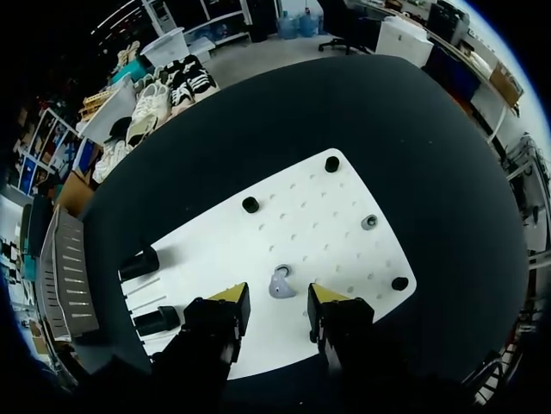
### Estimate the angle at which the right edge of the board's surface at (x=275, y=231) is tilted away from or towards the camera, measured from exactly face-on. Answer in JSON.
{"direction": "towards", "degrees": 8}

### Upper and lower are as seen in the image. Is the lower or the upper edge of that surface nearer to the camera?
The lower edge.

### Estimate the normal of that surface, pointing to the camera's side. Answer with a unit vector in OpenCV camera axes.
x=-0.13, y=-0.30, z=-0.95

